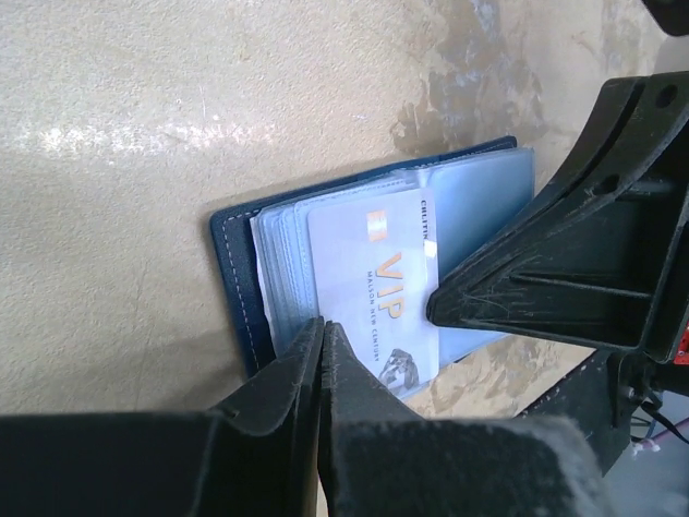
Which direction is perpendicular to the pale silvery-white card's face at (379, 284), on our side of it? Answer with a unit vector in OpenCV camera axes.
(0.49, 0.14, -0.86)
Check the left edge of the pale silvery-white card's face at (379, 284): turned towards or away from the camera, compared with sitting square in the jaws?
Towards.
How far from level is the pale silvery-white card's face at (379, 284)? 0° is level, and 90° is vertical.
8°.
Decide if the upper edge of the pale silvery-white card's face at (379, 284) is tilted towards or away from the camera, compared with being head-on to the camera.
Towards.
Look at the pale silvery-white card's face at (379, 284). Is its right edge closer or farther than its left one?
Farther.
